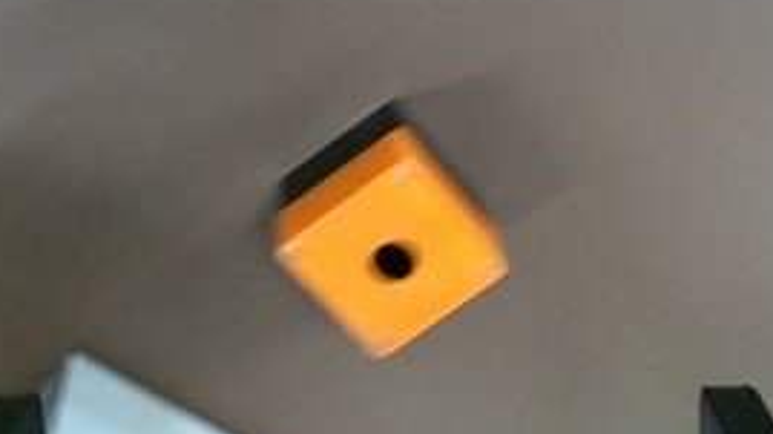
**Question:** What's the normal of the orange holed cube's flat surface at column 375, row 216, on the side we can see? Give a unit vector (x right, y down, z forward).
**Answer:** x=0.05, y=0.53, z=-0.85

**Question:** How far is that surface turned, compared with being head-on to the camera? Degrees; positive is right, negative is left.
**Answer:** 3

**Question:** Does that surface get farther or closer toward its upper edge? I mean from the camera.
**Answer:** Closer.

